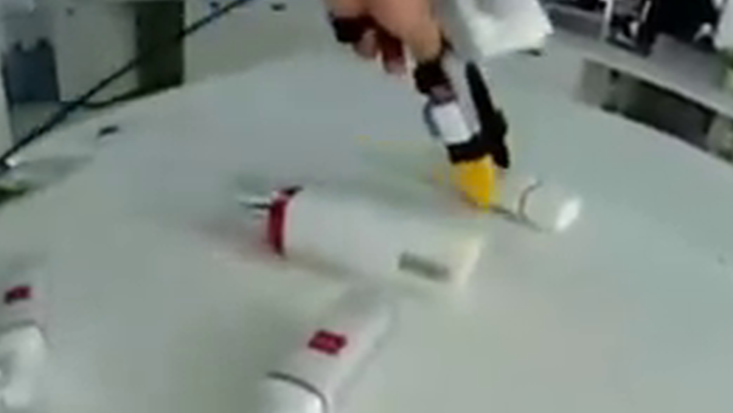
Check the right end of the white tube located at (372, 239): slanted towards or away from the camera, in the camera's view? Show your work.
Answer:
Ends: right (477, 267); left (266, 215)
Axis, left to right (right, down, forward): x=0.93, y=0.22, z=-0.30
Result: Towards
